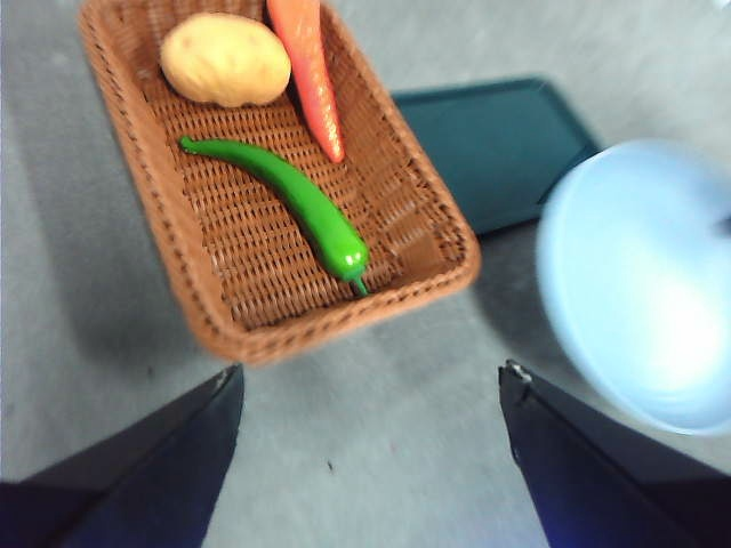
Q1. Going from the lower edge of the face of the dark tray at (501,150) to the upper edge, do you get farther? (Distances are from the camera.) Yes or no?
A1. yes

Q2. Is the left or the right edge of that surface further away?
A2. right

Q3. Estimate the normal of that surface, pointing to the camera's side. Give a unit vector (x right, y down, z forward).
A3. (0.27, -0.47, -0.84)

